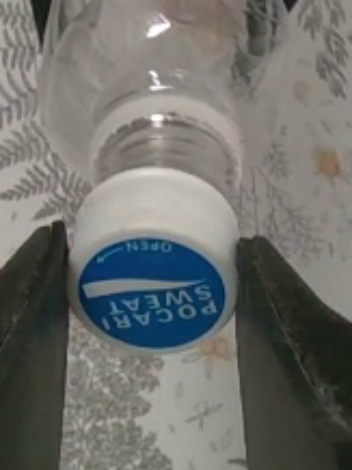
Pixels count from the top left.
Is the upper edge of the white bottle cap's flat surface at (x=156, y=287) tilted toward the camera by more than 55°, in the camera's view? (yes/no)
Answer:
No
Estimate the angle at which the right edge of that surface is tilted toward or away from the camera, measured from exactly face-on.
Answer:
2° toward
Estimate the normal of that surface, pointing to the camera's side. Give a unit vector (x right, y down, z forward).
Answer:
[-0.01, 0.55, -0.84]
